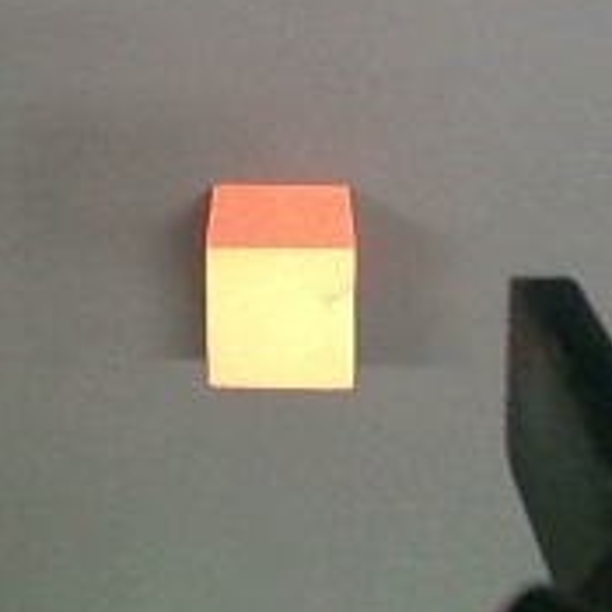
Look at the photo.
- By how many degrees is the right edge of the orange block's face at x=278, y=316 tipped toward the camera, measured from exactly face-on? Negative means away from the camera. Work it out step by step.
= Normal (right, down, forward): [0.09, 0.45, -0.89]
Result: -5
